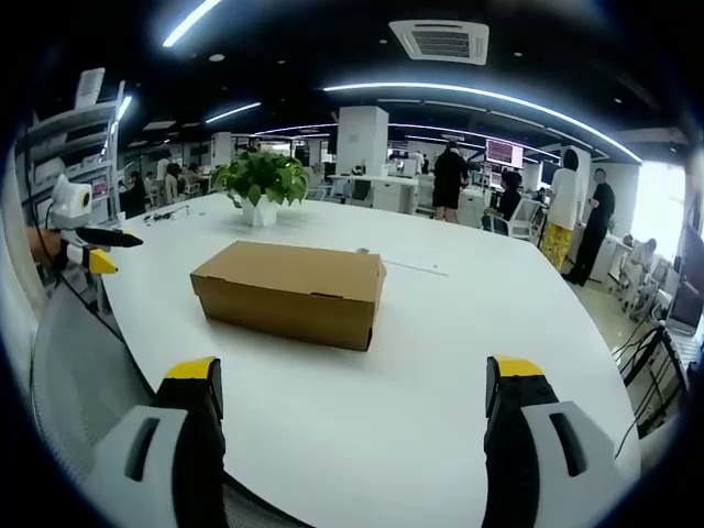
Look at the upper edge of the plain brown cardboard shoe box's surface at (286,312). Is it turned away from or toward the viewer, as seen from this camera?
Toward
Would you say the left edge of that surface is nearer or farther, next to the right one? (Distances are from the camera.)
Farther
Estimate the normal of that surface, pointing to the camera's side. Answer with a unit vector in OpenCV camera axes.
(-0.15, 0.45, -0.88)
